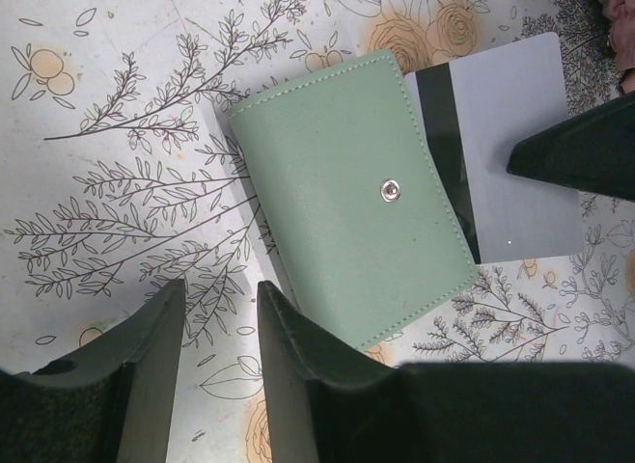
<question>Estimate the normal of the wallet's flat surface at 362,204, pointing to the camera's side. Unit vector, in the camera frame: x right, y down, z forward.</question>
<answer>[0.56, -0.03, -0.83]</answer>
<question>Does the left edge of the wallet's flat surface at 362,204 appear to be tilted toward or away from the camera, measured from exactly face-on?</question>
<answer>toward</answer>
